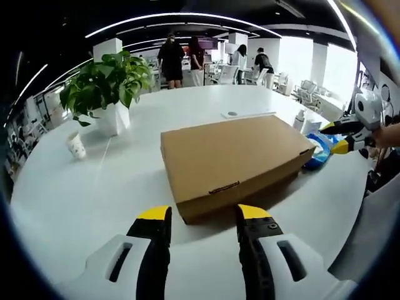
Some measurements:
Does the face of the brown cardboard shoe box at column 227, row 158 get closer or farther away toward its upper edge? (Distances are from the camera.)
Farther away.
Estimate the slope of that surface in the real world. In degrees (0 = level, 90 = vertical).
1°.
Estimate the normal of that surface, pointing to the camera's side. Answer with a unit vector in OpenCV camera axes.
(-0.03, -0.76, -0.65)
